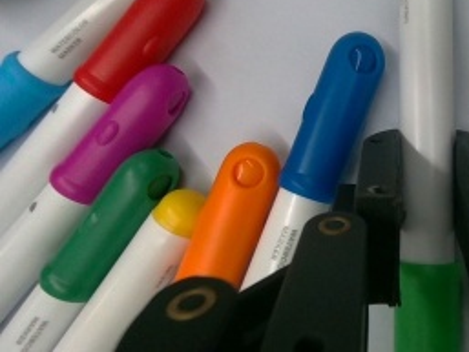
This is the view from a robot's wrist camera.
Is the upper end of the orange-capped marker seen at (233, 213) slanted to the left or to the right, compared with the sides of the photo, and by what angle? Right by 21°
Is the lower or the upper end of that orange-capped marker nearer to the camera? Upper
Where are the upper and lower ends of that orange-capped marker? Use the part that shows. (260, 144) and (204, 289)
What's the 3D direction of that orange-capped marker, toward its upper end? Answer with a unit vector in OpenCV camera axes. (0.33, -0.94, -0.11)
